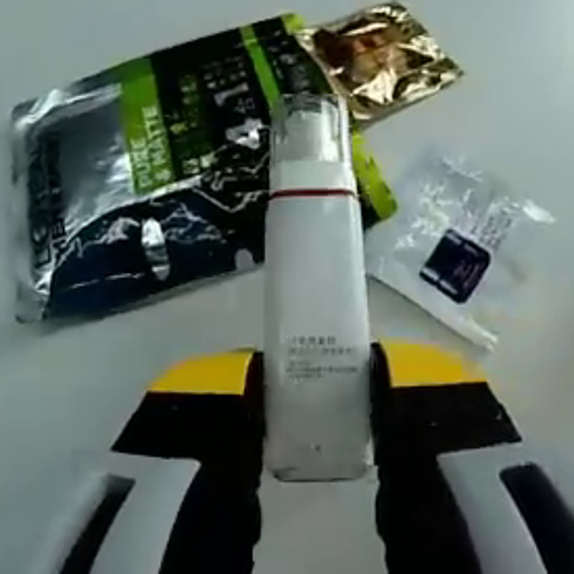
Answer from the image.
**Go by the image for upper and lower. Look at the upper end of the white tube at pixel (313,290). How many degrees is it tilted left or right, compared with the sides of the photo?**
2 degrees left.

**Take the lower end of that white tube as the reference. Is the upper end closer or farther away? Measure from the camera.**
Farther away.

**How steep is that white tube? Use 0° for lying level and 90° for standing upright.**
5 degrees.

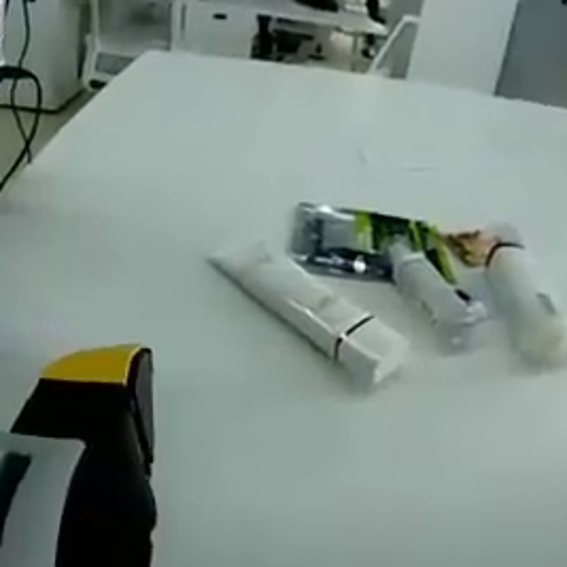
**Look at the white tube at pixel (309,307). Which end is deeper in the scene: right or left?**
Left.

